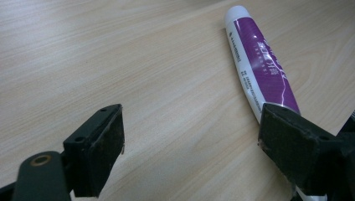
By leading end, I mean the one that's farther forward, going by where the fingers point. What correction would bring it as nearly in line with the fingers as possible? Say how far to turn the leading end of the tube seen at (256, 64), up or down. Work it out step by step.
Ends: upper (230, 8); lower (282, 120)
Axis, lower to upper (right, down, forward): x=-0.15, y=-0.86, z=0.48
Fingers: x=0.00, y=-0.30, z=0.95
Result: Turn it 43° down

